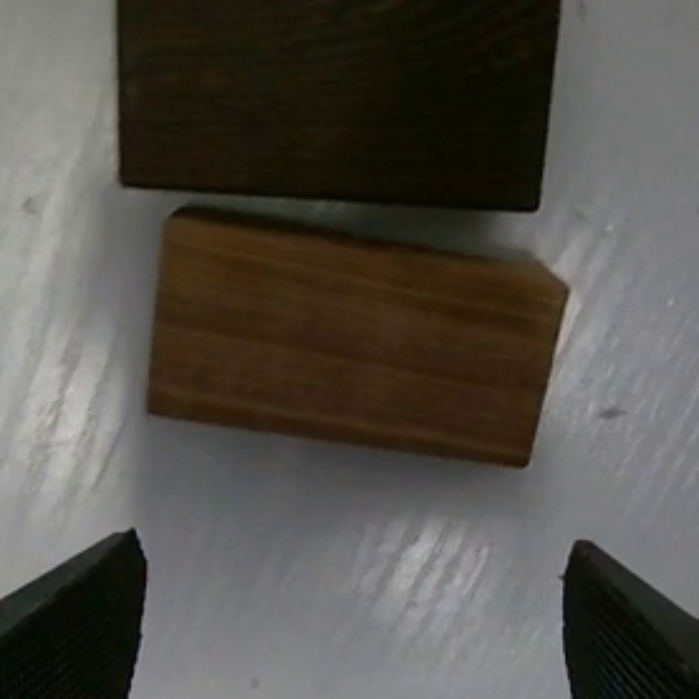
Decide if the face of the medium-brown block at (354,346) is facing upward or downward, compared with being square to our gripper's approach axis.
Upward.
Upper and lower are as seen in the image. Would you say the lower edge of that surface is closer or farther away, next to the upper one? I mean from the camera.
Farther away.
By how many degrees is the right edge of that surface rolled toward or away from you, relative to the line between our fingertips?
4° away from me.
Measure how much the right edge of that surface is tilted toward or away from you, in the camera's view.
2° away from me.
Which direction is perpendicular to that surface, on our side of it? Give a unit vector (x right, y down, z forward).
x=0.02, y=0.28, z=-0.96
